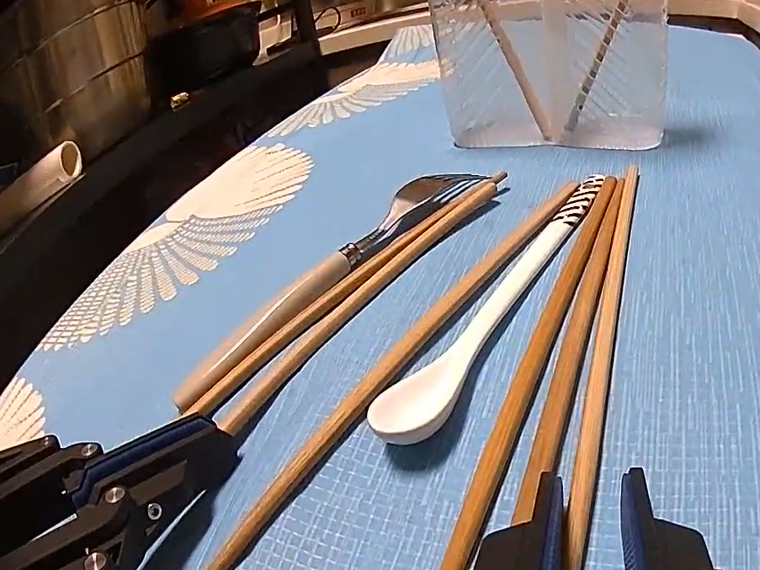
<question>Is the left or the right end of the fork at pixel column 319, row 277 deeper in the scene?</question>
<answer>the right end</answer>
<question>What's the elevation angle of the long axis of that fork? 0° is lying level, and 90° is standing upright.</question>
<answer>1°</answer>
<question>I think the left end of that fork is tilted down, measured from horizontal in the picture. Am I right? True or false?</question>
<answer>true</answer>
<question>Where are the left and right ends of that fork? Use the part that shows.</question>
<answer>column 177, row 407 and column 478, row 164</answer>
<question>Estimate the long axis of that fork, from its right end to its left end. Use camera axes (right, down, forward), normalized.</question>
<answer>x=-0.70, y=0.57, z=-0.43</answer>
